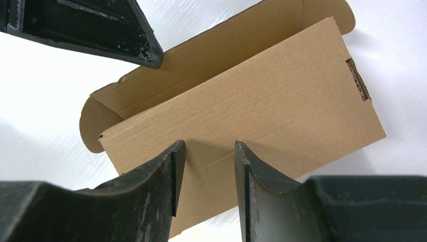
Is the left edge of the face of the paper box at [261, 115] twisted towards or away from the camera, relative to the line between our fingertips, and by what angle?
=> 2° away from the camera.
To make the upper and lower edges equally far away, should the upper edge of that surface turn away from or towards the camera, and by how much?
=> Turn it 4° away from the camera.
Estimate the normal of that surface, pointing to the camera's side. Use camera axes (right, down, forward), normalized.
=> x=-0.06, y=0.09, z=-0.99
